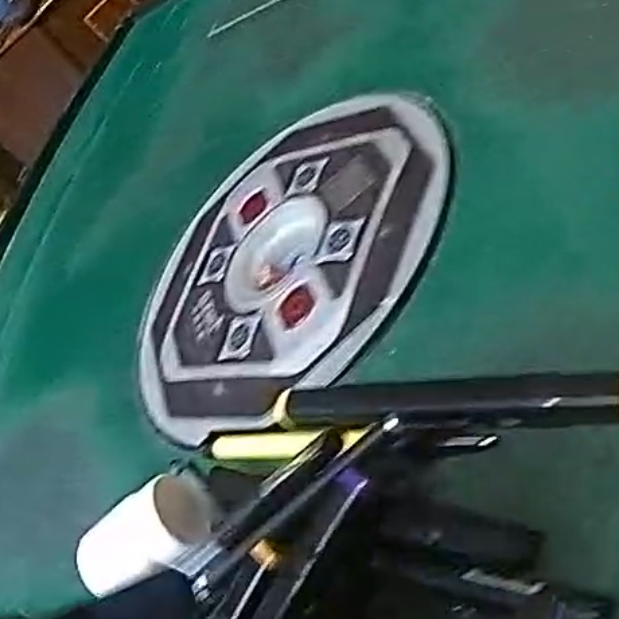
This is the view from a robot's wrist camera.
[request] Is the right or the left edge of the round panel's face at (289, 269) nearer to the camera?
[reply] right
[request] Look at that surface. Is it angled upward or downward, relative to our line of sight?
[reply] up
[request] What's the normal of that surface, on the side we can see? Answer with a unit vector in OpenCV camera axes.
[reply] [-0.63, -0.52, -0.58]
